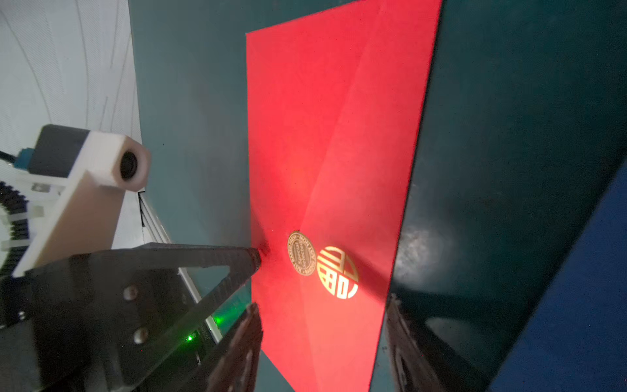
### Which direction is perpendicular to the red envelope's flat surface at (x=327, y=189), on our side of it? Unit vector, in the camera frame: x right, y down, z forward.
(-0.67, 0.19, -0.72)

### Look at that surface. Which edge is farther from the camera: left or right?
left

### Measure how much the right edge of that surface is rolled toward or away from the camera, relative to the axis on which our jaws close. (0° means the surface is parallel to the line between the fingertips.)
toward by 41 degrees

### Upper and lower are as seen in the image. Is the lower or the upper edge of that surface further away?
lower

